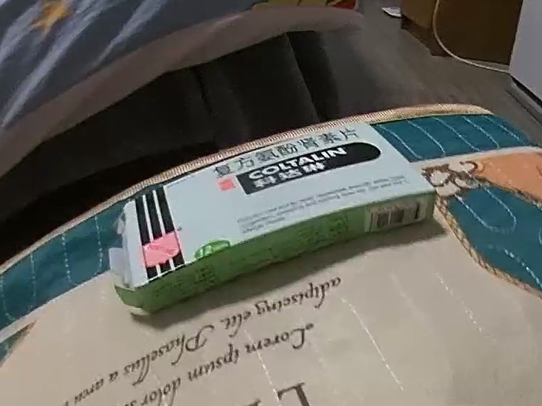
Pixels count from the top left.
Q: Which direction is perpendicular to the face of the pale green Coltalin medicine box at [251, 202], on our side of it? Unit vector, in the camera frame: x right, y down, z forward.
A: x=-0.16, y=-0.80, z=-0.58
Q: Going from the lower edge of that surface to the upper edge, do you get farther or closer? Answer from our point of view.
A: farther
